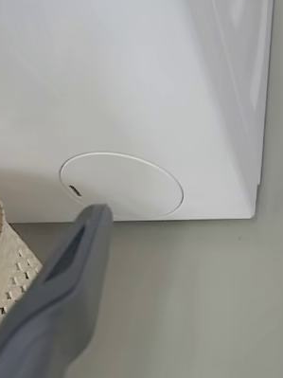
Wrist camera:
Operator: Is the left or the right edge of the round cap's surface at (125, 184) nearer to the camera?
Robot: The right edge.
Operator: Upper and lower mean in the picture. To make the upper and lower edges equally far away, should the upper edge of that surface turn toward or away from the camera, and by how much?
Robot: Turn it away from the camera by 59 deg.
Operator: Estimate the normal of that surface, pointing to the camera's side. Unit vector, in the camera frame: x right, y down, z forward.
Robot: x=-0.18, y=0.85, z=-0.50
